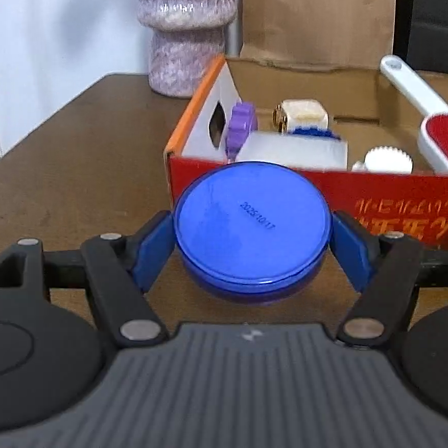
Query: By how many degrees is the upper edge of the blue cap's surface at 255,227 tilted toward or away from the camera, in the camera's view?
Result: Away by 37°
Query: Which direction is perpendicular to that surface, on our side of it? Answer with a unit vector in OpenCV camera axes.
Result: x=-0.05, y=-0.60, z=-0.80
